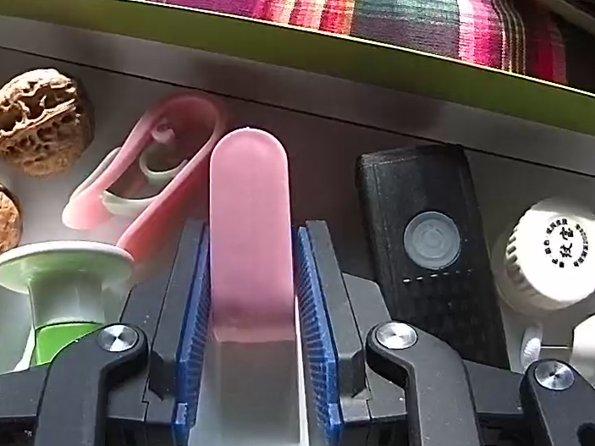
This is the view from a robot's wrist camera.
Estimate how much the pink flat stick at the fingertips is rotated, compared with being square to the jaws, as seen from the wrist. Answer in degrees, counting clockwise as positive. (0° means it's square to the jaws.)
-2

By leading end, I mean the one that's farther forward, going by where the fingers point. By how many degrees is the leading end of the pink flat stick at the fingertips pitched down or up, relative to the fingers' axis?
52° up

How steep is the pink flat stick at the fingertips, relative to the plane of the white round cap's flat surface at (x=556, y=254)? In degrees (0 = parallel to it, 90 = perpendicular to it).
9°

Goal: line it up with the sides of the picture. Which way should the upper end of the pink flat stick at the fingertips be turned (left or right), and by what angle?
Turn it 2° right

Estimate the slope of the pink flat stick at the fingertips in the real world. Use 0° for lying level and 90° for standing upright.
10°

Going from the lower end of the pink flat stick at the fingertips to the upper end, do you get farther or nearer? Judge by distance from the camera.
Farther

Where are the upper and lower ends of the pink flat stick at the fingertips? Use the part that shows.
(x=247, y=128) and (x=254, y=342)

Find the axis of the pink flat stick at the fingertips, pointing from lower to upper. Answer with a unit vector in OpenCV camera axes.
(-0.06, -0.98, 0.18)

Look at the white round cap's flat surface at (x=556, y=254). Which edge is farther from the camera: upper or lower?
The upper edge

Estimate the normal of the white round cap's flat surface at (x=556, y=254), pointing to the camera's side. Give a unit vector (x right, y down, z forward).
(-0.01, -0.33, -0.94)

